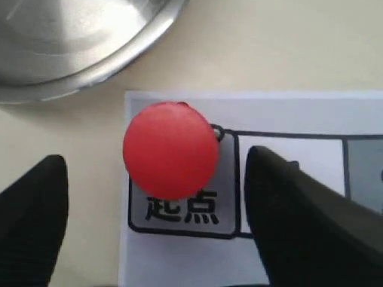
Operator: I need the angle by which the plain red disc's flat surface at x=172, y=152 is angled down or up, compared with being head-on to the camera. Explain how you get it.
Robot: Normal (right, down, forward): x=-0.09, y=-0.04, z=-1.00
Result: up by 1 degree
